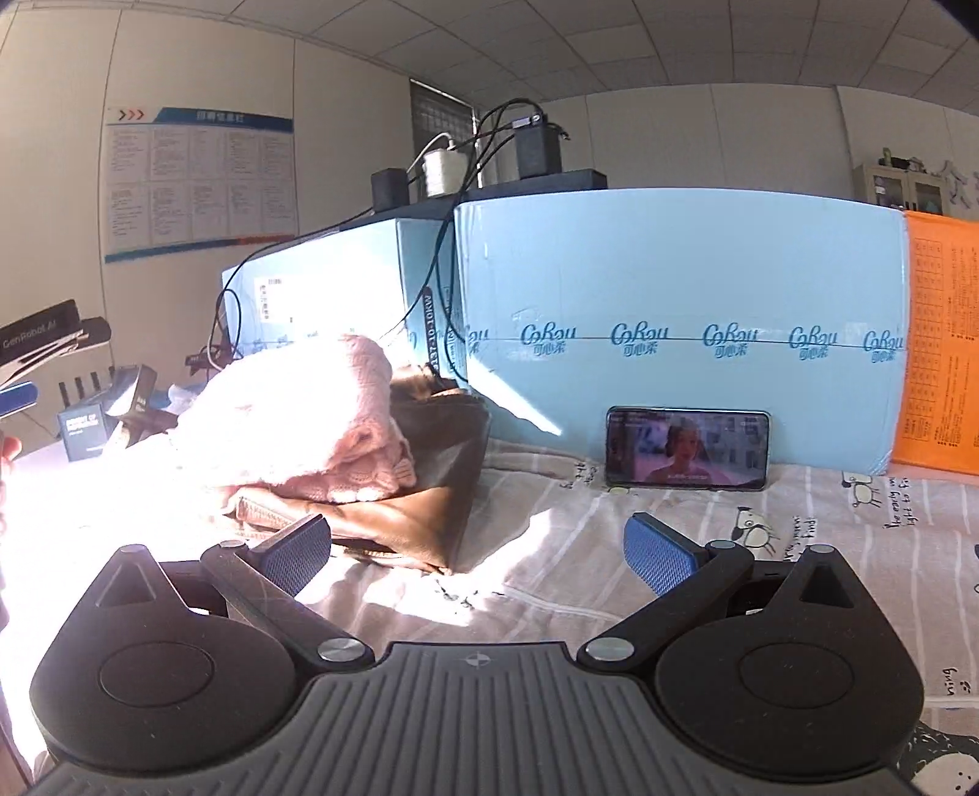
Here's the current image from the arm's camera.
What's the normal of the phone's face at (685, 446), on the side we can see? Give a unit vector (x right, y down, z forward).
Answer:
(-0.34, -0.07, -0.94)
